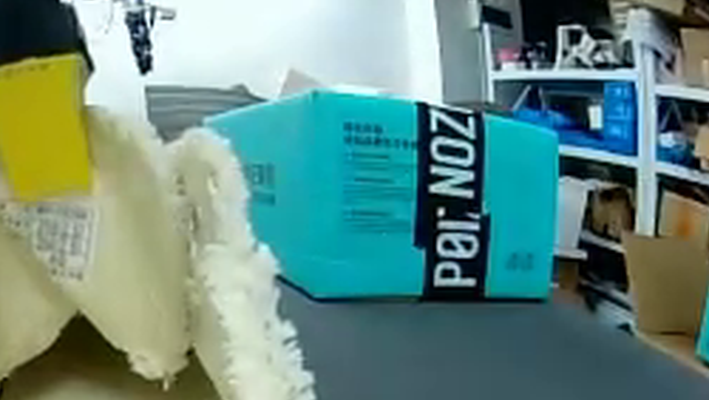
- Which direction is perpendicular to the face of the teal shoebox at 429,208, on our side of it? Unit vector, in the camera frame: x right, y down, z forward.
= x=0.43, y=0.10, z=-0.90
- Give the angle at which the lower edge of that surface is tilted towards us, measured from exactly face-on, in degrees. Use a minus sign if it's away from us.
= -8
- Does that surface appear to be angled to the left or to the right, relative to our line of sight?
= right
